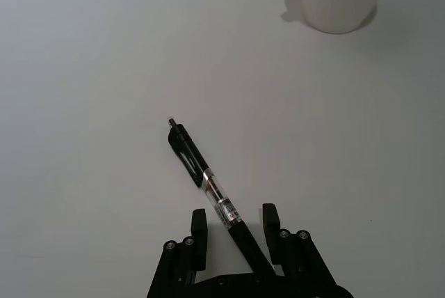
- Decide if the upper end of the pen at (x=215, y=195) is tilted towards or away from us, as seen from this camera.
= away from us
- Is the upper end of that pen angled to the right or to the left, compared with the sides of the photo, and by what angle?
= to the left by 33°
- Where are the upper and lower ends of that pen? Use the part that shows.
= (x=167, y=120) and (x=270, y=278)
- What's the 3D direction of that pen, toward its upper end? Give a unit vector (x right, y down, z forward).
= (-0.55, -0.77, 0.31)
